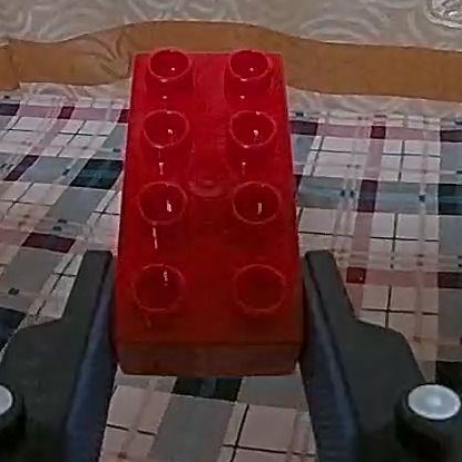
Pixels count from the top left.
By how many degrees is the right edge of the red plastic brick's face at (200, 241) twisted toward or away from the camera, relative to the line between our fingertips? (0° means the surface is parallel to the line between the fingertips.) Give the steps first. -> Normal (right, down, forward): x=0.04, y=-0.52, z=-0.85
Line between the fingertips: x=1.00, y=0.00, z=0.04
Result: 0°
